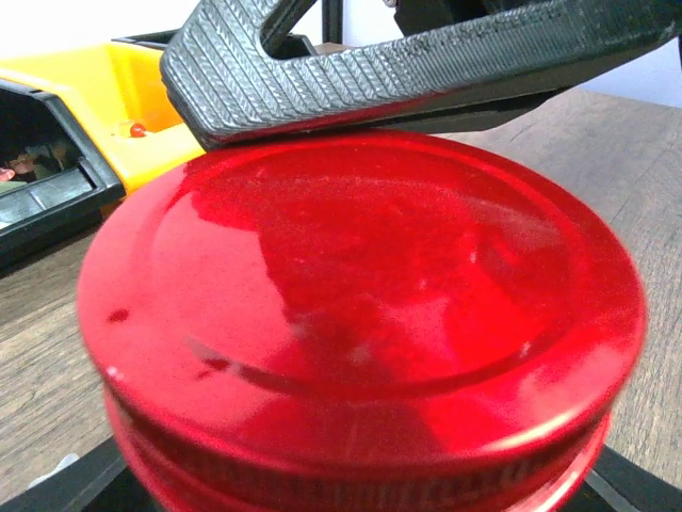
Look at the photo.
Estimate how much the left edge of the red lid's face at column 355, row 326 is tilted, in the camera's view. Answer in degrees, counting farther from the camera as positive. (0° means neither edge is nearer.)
-4
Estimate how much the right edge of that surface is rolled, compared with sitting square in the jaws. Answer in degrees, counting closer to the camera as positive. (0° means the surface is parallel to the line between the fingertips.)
-3
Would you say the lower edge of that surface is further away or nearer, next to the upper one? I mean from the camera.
nearer
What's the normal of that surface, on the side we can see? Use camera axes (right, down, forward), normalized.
(0.04, -0.69, -0.72)
